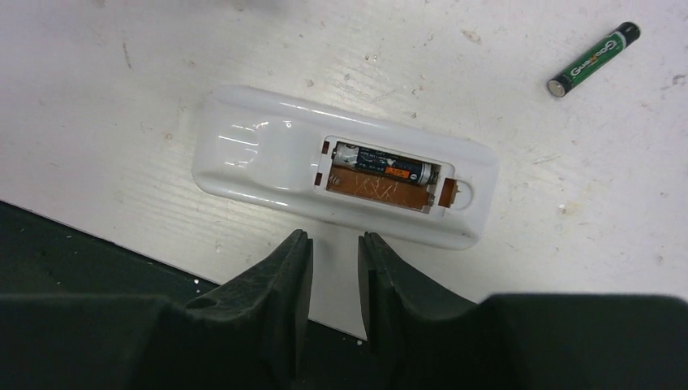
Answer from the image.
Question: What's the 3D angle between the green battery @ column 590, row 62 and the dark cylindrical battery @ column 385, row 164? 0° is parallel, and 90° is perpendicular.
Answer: 53°.

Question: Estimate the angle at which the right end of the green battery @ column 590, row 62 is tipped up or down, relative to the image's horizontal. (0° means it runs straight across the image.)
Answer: 38° up.

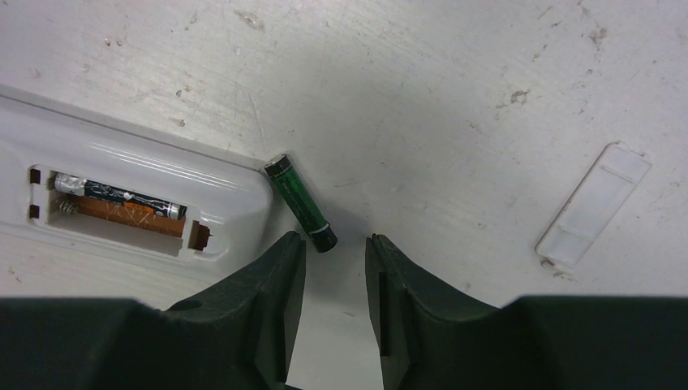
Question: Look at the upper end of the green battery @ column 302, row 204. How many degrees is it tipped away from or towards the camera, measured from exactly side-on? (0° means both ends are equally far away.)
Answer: 19° towards.

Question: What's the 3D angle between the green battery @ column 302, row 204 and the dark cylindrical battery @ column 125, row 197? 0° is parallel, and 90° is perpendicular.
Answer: 44°.

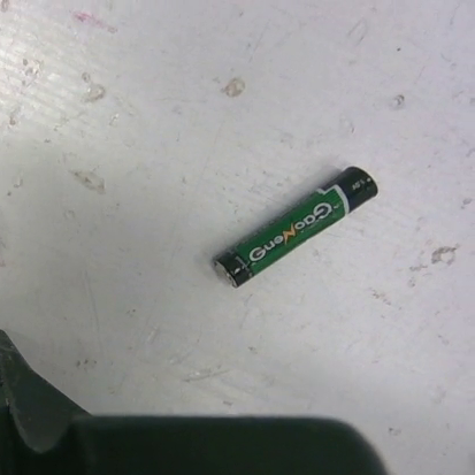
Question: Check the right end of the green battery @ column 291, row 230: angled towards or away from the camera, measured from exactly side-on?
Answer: Away.

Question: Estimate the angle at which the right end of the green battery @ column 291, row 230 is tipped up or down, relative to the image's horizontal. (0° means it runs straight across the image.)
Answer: 34° up.

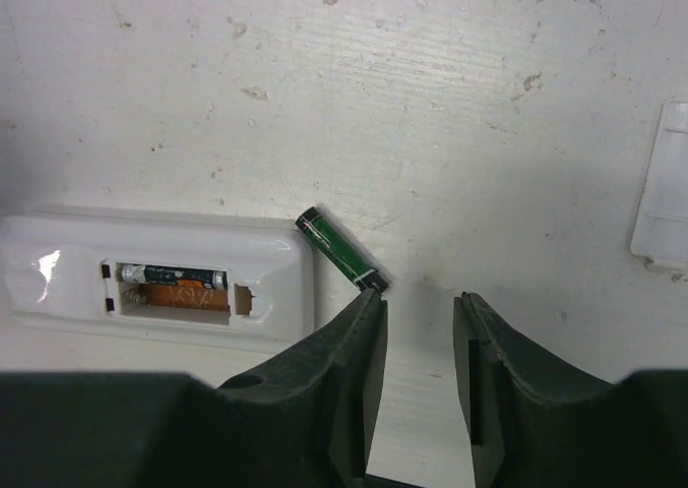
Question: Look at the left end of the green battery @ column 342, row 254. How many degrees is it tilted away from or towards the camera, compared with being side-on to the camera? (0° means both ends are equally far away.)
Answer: 1° away.

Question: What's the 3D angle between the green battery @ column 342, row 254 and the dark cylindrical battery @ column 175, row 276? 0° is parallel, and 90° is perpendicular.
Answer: 43°.

